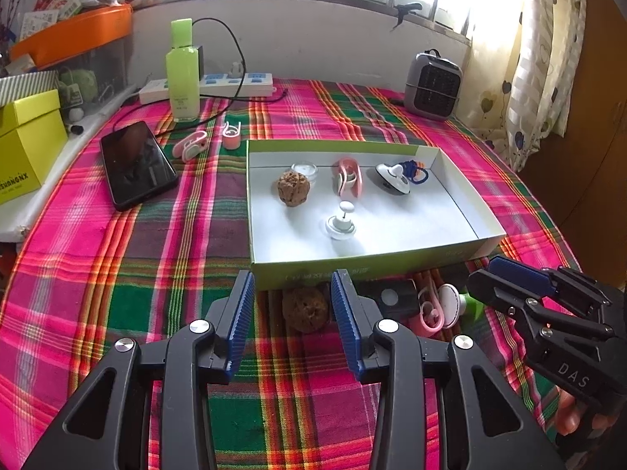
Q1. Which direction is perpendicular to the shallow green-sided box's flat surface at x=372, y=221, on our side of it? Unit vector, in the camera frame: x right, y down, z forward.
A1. x=0.15, y=-0.62, z=-0.77

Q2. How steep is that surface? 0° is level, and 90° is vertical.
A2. 1°

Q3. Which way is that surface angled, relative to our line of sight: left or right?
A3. right

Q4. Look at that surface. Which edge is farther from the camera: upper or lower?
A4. upper

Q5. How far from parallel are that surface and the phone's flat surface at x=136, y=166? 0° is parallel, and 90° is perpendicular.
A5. 3°

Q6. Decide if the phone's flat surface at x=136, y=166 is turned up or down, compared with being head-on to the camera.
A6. up

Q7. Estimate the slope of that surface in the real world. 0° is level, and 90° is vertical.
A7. 4°

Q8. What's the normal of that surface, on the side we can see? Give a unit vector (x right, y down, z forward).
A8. x=0.18, y=-0.58, z=-0.79

